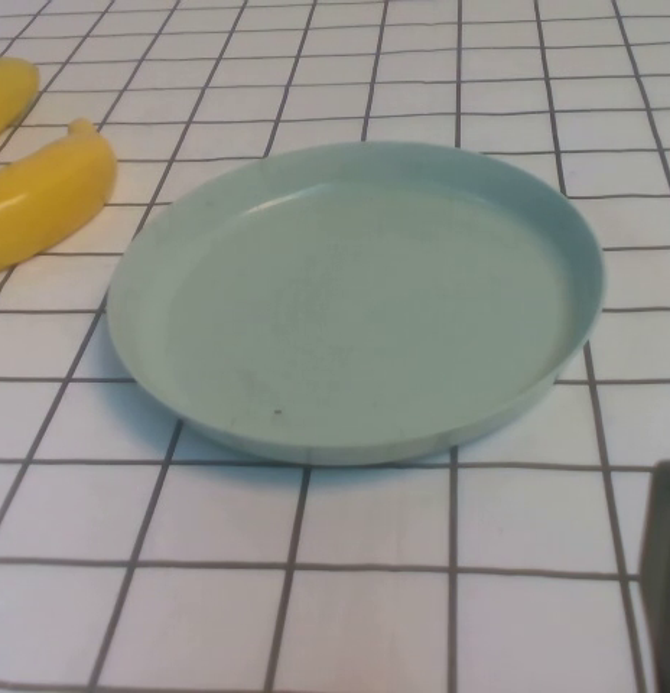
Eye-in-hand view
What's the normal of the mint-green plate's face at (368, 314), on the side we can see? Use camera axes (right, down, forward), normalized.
x=-0.10, y=-0.73, z=-0.67
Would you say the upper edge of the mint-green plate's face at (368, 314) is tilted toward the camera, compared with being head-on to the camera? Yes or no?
no
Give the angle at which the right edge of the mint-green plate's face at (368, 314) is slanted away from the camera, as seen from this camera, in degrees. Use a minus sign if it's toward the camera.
-7
